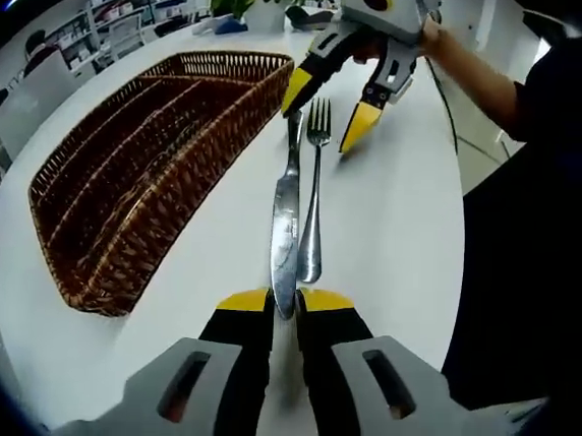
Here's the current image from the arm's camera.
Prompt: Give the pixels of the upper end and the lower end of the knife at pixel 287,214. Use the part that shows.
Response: 295,110 and 277,318

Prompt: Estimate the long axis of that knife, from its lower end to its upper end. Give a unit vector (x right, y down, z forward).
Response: [0.06, -0.87, 0.49]

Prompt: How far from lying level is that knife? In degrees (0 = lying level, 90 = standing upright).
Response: 1 degree

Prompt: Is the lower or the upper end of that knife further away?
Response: upper

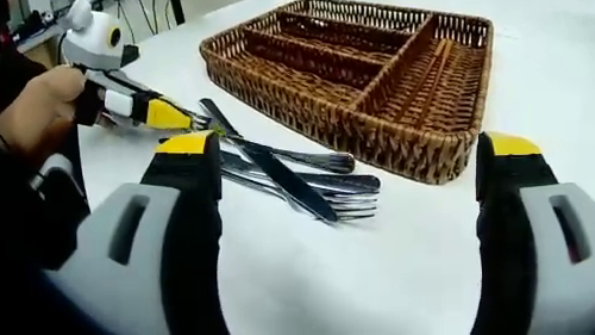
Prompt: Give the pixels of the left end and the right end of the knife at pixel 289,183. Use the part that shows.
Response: 245,141 and 337,220

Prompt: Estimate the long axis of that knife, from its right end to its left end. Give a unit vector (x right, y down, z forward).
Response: [-0.63, -0.52, 0.57]

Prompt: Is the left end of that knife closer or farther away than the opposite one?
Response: farther away

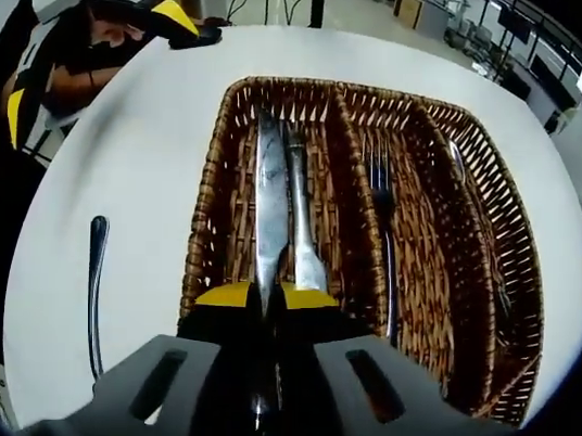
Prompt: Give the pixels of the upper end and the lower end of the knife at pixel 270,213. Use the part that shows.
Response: 272,108 and 267,317

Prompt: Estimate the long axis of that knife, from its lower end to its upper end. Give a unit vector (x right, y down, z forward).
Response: [-0.02, -0.93, 0.36]

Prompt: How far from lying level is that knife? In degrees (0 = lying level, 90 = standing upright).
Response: 5 degrees

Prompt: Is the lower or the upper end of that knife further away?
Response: upper

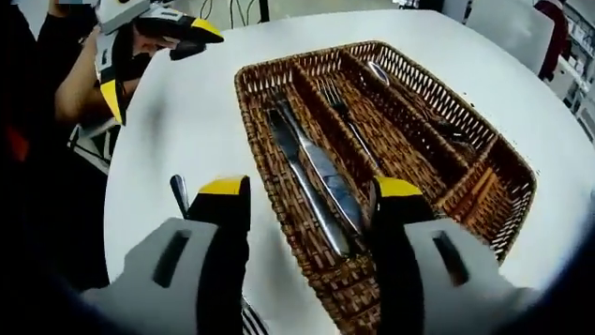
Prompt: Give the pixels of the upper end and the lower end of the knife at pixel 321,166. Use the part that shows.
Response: 277,98 and 367,231

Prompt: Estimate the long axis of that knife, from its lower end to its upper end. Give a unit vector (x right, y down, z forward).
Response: [-0.43, -0.77, 0.48]

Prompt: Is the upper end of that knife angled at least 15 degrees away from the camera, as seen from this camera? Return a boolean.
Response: true

